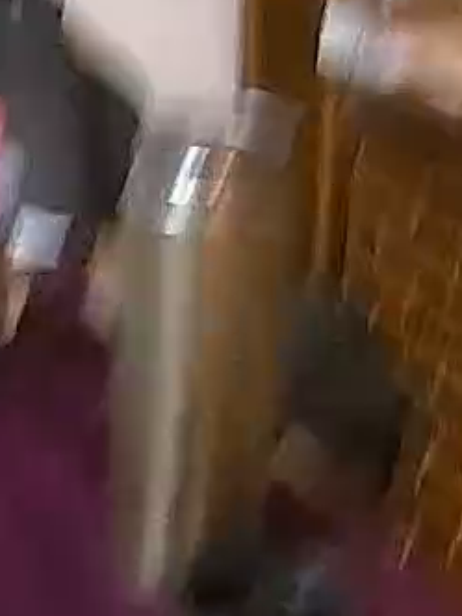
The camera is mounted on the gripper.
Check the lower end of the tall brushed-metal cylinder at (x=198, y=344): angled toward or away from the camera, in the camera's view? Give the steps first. Ends: lower (x=170, y=596); upper (x=215, y=90)
Axis, upper to lower (right, down, forward): x=-0.09, y=0.96, z=0.26
Result: away
